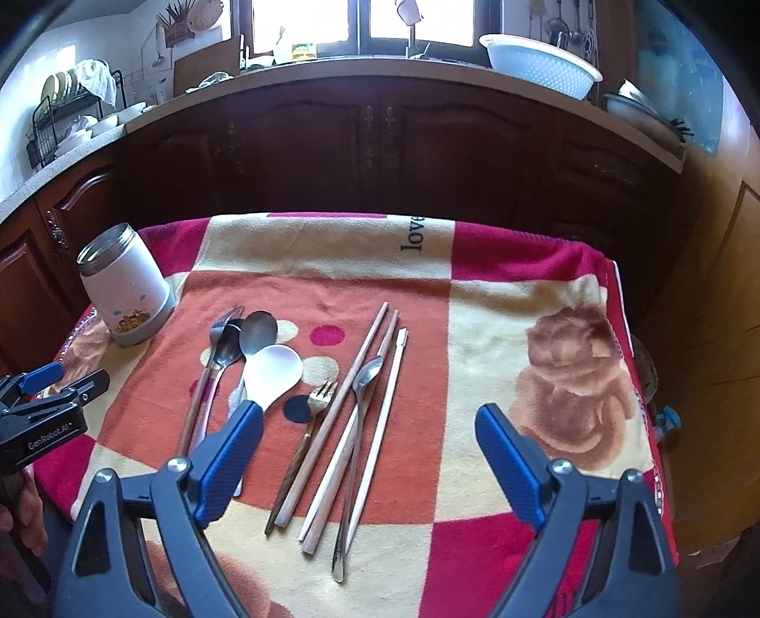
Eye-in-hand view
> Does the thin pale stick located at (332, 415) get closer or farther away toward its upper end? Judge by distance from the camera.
farther away
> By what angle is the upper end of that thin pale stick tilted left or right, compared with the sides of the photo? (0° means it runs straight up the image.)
26° right
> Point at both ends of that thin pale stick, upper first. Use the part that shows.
(386, 301) and (278, 526)
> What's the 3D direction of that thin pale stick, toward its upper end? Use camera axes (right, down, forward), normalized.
x=0.32, y=-0.66, z=0.68
